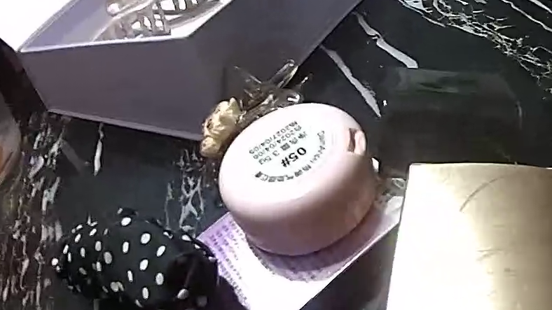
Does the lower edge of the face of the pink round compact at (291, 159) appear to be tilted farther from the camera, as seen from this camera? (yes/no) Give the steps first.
Normal (right, down, forward): x=-0.33, y=-0.68, z=-0.65
Result: no
